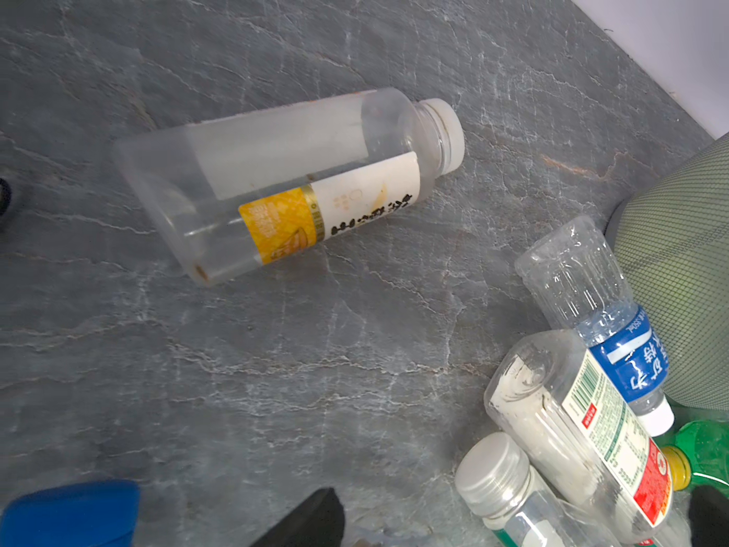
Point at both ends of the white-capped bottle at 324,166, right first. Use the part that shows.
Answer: 460,122 and 152,222
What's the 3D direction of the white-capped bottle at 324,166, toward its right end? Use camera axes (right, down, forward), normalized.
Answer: x=0.84, y=-0.46, z=0.30
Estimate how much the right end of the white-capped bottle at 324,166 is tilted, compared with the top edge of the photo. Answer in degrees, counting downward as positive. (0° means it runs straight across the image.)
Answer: -18
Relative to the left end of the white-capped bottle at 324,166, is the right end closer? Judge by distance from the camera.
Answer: No
